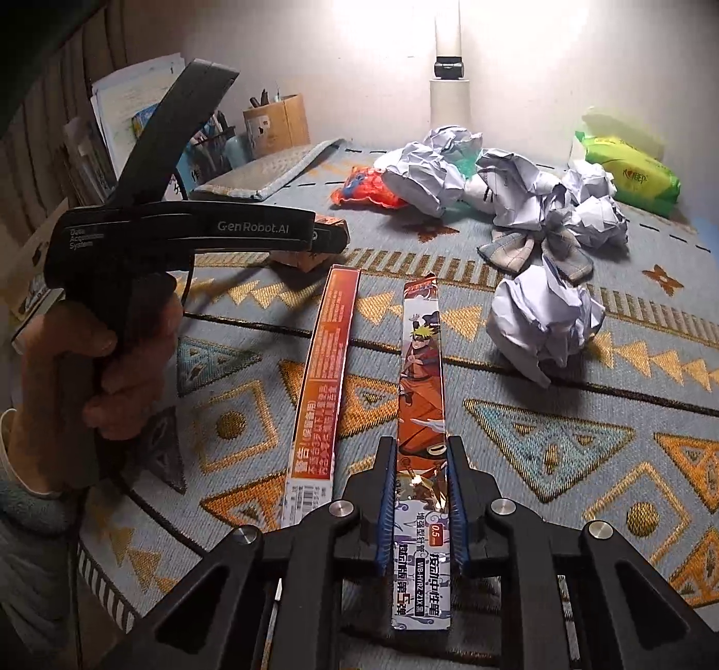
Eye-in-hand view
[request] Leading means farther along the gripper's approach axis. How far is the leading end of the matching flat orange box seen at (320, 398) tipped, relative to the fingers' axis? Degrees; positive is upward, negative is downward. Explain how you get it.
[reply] Ends: upper (349, 267); lower (303, 531)
Axis, lower to upper (right, down, forward): [0.11, -0.75, 0.65]
Fingers: [0.17, -0.17, 0.97]
Result: 39
